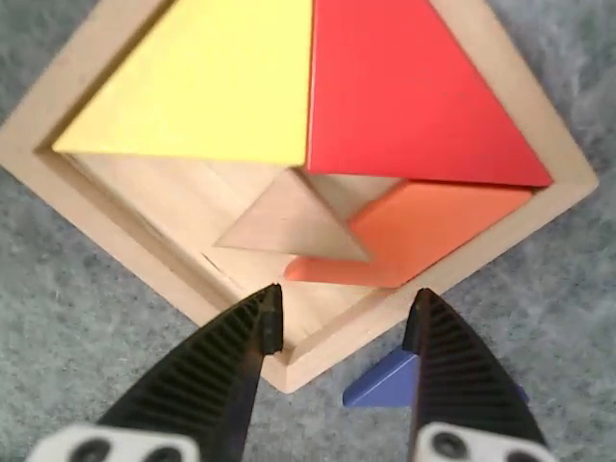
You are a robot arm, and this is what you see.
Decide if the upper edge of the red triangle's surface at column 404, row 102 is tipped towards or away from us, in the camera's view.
towards
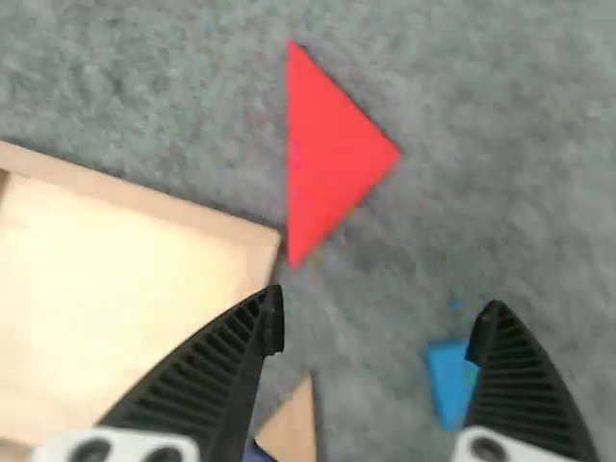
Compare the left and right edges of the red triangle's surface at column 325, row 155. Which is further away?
right
